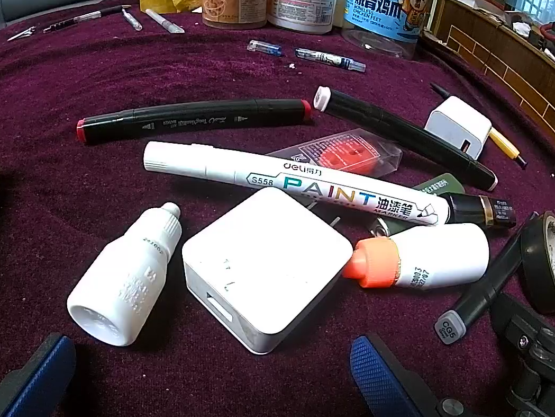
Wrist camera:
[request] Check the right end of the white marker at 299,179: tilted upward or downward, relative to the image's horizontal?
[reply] downward
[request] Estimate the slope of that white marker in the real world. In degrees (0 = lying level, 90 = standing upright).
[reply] 0 degrees
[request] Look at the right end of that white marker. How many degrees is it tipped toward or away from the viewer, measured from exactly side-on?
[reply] away from the viewer by 6 degrees
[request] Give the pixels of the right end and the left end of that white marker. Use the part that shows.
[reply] 449,217 and 144,153
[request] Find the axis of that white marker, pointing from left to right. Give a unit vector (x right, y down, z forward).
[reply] x=0.98, y=0.19, z=0.03
